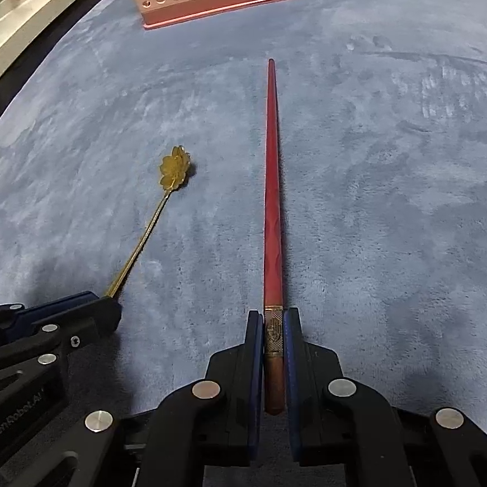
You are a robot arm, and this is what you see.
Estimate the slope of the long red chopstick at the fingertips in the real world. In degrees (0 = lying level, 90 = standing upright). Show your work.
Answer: Ends: upper <271, 59>; lower <275, 415>
Axis, lower to upper (right, down, forward): (0.04, -0.80, 0.60)
Up: (-0.27, -0.44, -0.85)
Result: 10 deg.
